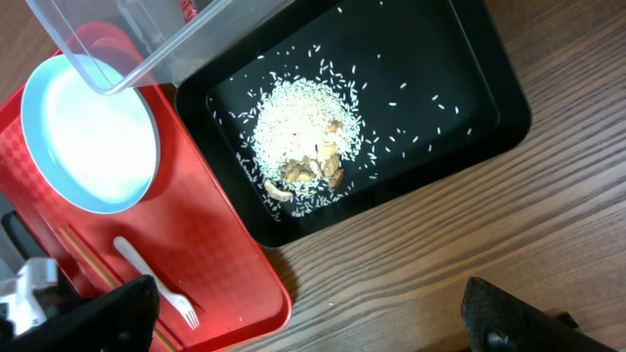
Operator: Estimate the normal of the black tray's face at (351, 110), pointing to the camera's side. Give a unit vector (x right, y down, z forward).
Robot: [-0.21, 0.28, -0.94]
